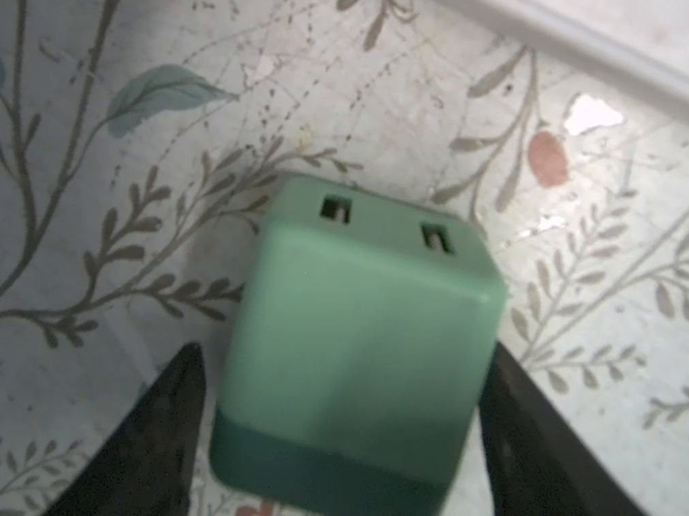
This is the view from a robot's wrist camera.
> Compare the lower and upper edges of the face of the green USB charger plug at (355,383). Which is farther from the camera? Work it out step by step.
Normal (right, down, forward): (-0.03, 0.41, -0.91)
Result: Lower
